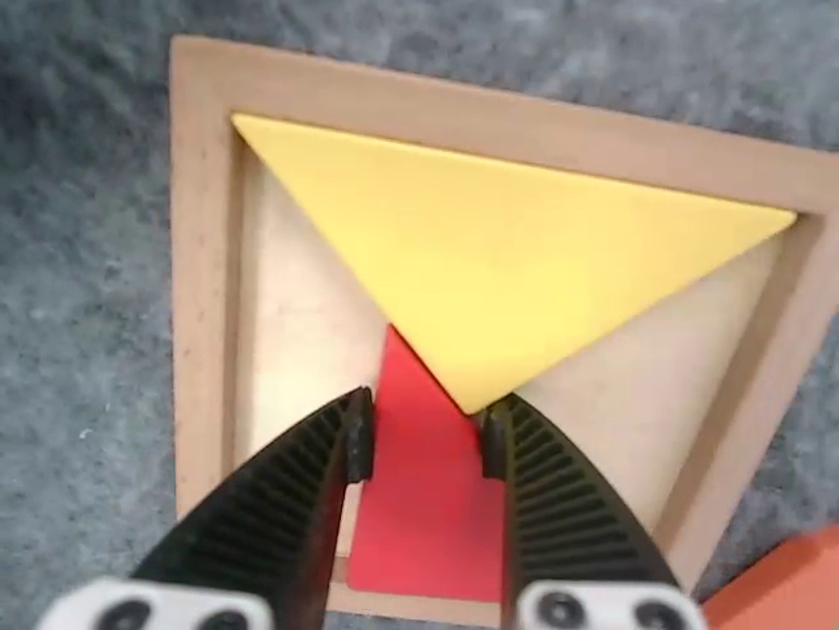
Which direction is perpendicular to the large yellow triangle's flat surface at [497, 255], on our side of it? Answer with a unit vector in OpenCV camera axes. [-0.01, 0.41, -0.91]
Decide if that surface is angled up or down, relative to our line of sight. Down.
